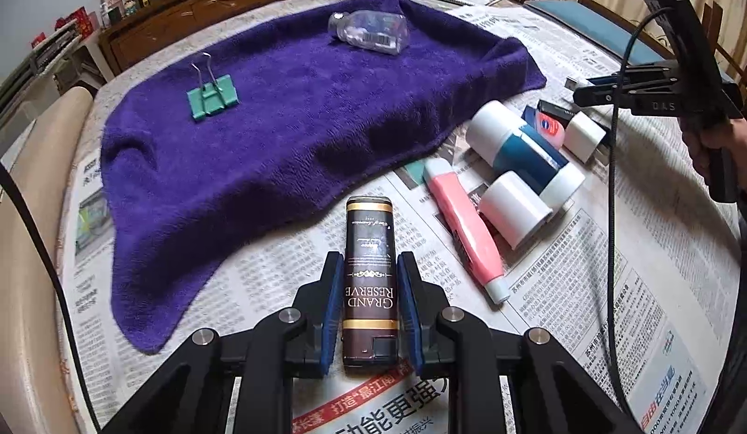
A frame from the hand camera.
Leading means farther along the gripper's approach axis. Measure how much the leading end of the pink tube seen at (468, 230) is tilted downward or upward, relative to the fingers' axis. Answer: Up by 38°.
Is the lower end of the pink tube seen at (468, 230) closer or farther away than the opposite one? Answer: Closer.
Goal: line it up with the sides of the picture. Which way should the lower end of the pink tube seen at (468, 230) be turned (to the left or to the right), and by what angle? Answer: Turn it left by 27°.
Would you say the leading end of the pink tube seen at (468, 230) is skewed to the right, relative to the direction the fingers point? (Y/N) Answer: N
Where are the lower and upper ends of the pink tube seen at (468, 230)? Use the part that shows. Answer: (503, 303) and (429, 158)
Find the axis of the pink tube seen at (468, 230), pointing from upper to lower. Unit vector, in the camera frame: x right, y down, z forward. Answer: x=0.30, y=0.82, z=-0.49
